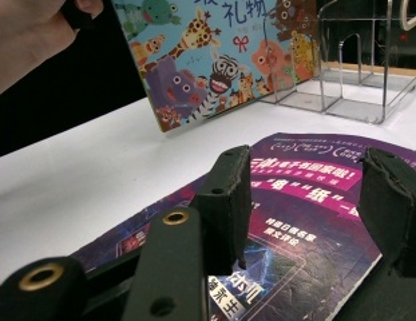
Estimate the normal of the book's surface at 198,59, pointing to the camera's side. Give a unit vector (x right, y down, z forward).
(0.40, 0.33, -0.85)
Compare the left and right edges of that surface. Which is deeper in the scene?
The right edge
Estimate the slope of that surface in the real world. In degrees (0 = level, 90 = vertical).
87 degrees
